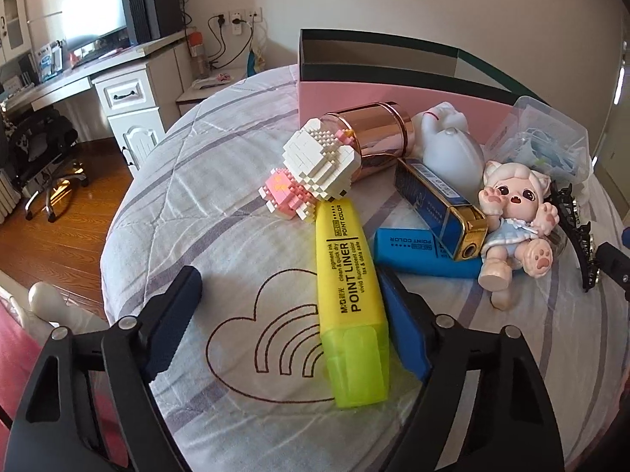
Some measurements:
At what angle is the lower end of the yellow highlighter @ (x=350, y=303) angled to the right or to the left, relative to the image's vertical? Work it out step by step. Ends: lower (x=358, y=407); upper (x=336, y=199)
Result: Right by 6°.
